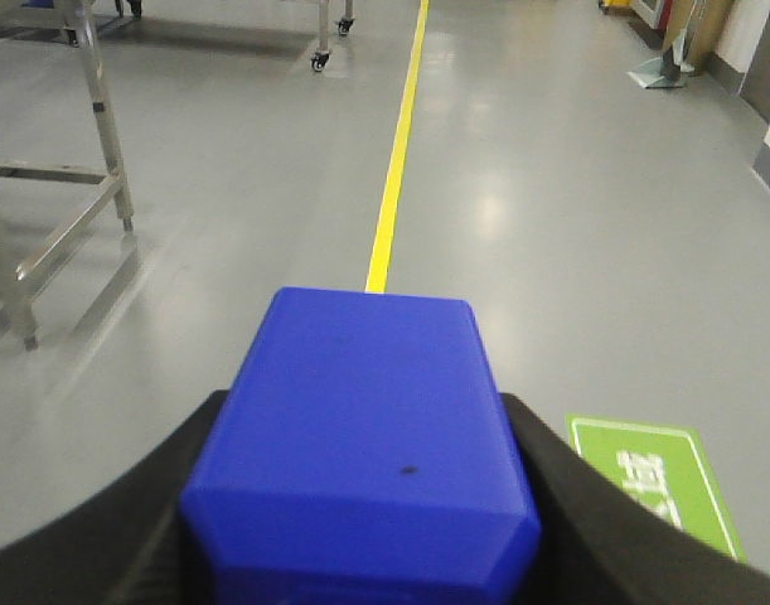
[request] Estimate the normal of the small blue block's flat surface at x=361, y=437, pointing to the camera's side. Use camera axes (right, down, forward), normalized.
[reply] x=0.03, y=-0.93, z=-0.37
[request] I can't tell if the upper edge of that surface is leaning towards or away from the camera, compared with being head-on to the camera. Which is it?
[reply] away
